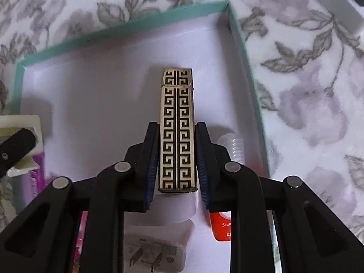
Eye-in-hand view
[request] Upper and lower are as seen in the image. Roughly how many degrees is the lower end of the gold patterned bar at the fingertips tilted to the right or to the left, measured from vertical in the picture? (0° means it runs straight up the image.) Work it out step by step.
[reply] Ends: lower (177,192); upper (176,68)
Result: 0°
